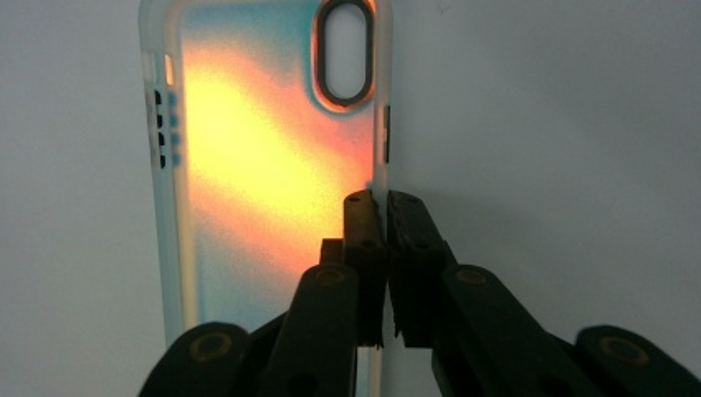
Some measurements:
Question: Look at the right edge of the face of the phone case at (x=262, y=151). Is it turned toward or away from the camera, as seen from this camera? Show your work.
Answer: Normal (right, down, forward): x=-0.18, y=0.17, z=-0.97
Result: toward

